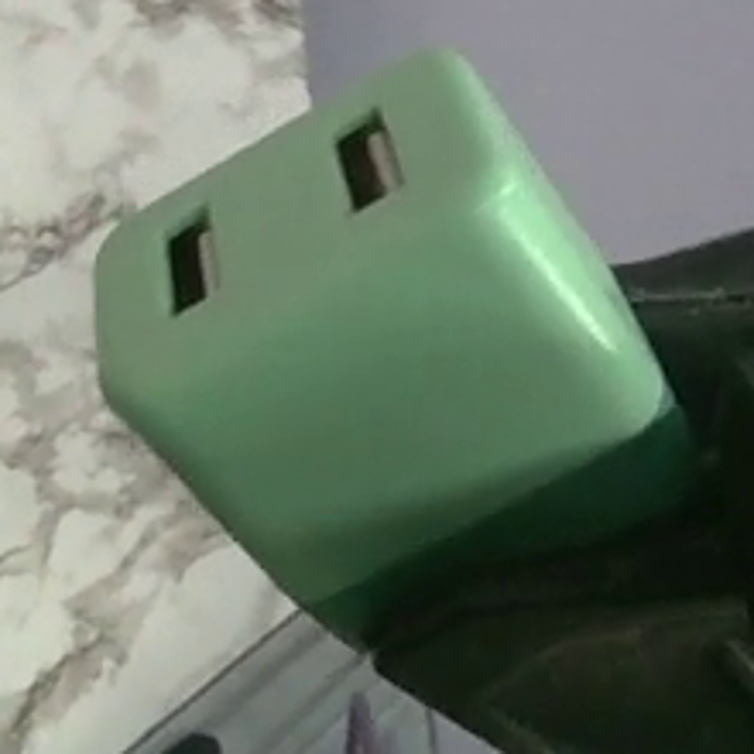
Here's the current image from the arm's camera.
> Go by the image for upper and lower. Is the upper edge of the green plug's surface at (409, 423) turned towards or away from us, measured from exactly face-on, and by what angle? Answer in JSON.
{"direction": "towards", "degrees": 44}
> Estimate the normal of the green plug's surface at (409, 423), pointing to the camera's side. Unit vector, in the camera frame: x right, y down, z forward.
x=0.13, y=0.66, z=-0.74
